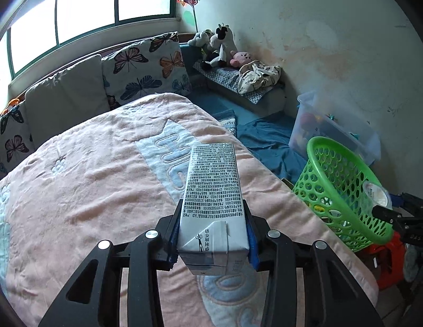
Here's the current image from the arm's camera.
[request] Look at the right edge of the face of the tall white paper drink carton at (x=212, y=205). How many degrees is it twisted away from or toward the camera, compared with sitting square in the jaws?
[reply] toward the camera by 6 degrees
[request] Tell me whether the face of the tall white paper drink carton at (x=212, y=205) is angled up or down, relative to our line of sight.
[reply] up
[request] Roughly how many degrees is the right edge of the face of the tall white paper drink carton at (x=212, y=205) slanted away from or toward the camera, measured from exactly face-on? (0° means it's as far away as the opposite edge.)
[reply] toward the camera by 6 degrees
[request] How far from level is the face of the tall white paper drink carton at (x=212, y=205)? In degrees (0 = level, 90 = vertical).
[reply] 12 degrees
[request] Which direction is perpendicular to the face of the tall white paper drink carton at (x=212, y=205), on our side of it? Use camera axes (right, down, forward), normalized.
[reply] (-0.09, -0.77, -0.63)
